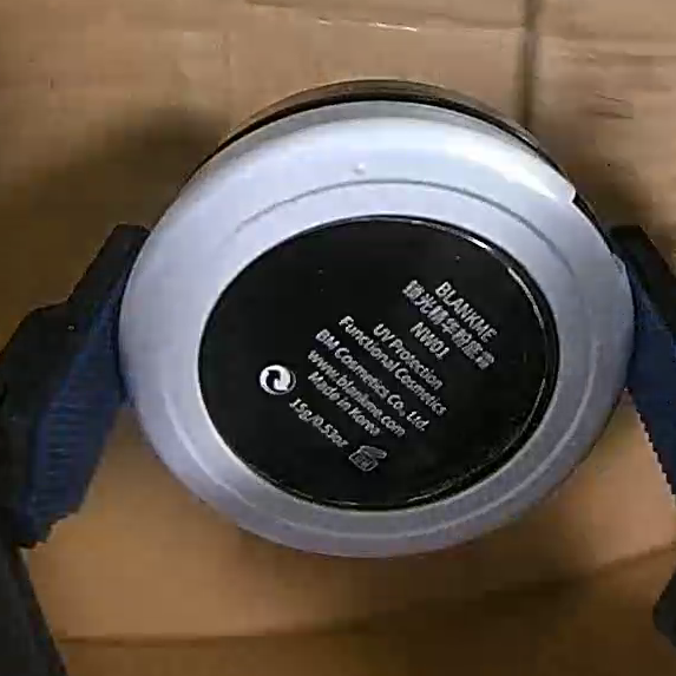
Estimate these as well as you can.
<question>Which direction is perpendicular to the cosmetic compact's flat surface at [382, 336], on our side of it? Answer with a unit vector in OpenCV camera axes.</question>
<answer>(0.00, 0.41, -0.91)</answer>
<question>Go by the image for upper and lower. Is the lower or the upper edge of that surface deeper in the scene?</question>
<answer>The lower edge</answer>
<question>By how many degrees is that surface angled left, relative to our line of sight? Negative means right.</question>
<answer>-4</answer>
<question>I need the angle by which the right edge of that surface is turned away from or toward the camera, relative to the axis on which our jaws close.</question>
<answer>Away from the camera by 2 degrees</answer>
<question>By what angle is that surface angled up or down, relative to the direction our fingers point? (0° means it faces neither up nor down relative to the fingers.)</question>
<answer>Up by 15 degrees</answer>
